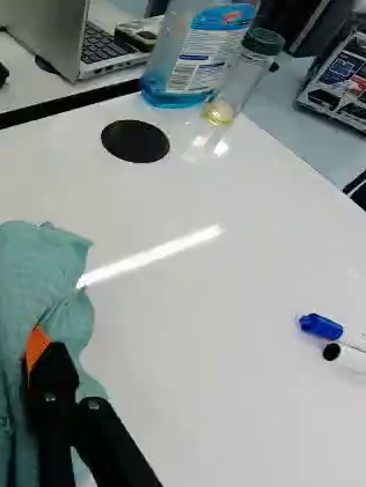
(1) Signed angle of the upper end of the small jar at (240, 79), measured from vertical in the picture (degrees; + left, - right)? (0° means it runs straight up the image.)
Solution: -32
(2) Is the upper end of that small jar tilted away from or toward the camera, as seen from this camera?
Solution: Toward
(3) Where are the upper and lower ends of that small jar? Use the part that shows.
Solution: (270, 30) and (213, 122)
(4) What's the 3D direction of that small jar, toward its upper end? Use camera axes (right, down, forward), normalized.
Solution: (0.42, -0.50, -0.76)
